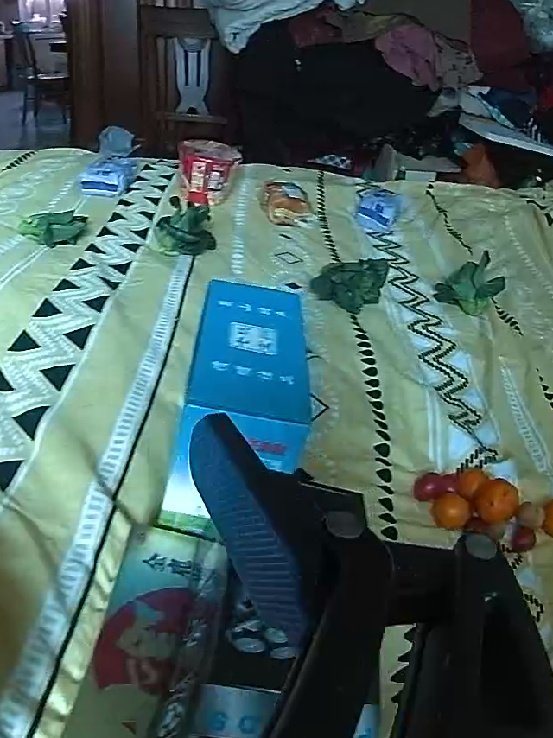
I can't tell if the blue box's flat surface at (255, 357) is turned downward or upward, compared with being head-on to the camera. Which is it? Up.
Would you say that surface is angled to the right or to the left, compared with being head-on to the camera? Right.
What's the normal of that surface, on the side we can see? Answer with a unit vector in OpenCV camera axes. (0.24, -0.80, -0.55)
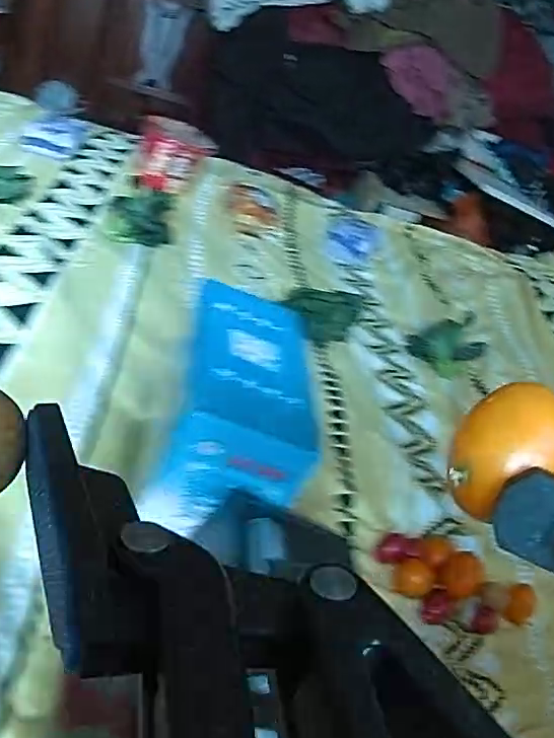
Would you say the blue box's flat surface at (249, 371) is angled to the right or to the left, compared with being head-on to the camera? Right.
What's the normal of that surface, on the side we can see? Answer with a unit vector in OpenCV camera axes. (0.45, -0.77, -0.45)
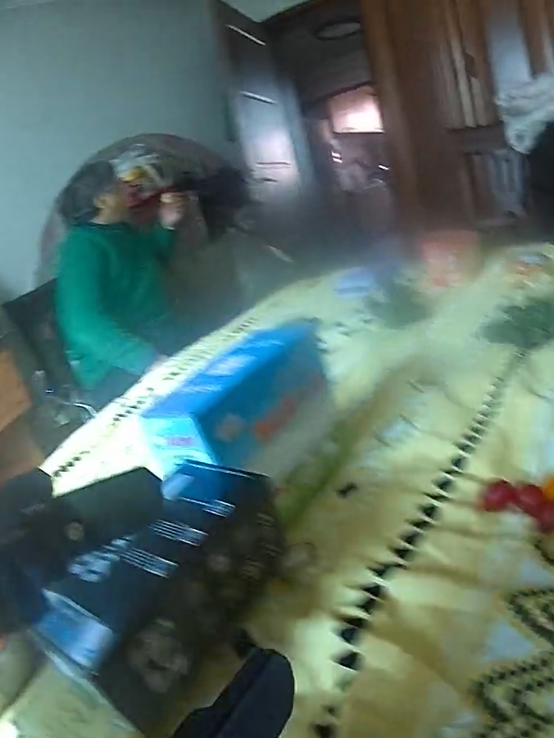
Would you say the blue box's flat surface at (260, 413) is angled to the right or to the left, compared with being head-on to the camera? Right.
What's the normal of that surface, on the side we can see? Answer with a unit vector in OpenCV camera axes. (0.74, -0.06, -0.66)
